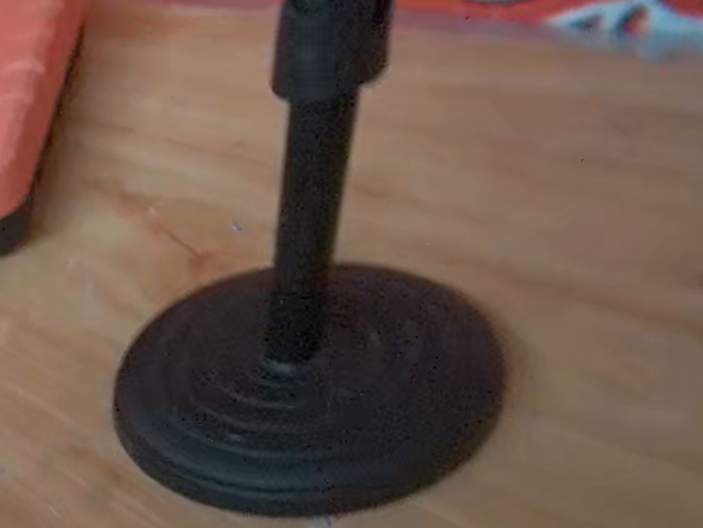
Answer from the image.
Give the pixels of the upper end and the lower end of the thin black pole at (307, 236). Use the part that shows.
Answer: (325, 96) and (289, 365)
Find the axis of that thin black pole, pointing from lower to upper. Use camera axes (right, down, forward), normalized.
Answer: (0.05, -0.72, -0.69)
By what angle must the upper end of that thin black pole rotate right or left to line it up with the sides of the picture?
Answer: turn it left by 8 degrees
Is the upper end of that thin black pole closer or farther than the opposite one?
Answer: closer
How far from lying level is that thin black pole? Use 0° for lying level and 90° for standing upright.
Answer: 88 degrees
